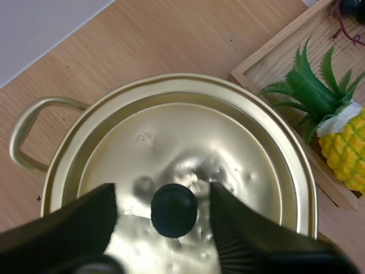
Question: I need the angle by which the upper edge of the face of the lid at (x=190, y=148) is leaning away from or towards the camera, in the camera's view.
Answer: 9° away from the camera

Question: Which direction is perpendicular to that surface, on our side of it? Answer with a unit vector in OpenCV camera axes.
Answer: (-0.02, -0.20, -0.98)

